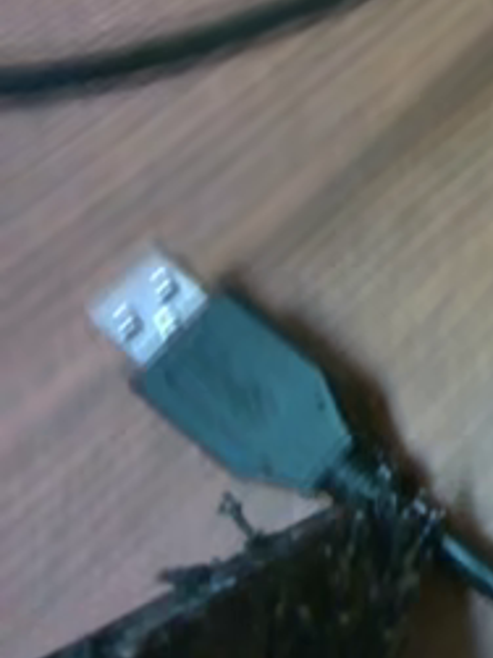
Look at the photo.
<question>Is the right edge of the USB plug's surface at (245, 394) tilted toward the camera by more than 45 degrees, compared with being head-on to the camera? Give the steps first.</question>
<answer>Normal (right, down, forward): [-0.56, -0.33, -0.76]
Result: Nope.</answer>
